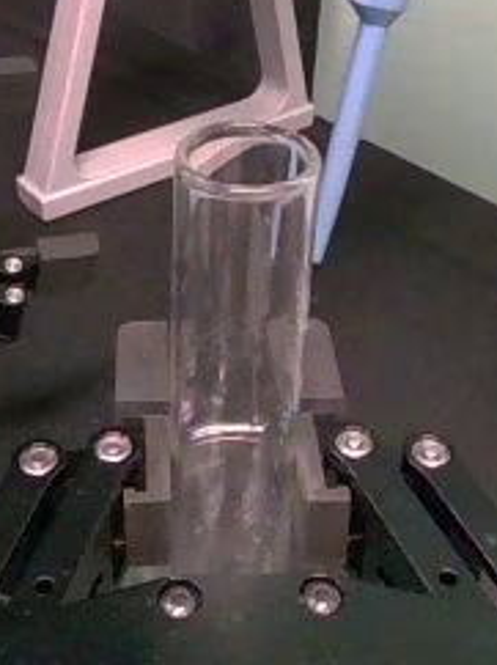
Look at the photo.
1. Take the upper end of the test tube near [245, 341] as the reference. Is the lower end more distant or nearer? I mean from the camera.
more distant
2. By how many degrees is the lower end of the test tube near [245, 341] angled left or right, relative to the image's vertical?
left by 7 deg
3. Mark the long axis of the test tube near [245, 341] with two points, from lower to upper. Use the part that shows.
[216, 579] and [271, 127]
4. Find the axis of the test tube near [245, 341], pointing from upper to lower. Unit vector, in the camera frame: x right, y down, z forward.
[-0.12, 0.85, 0.51]
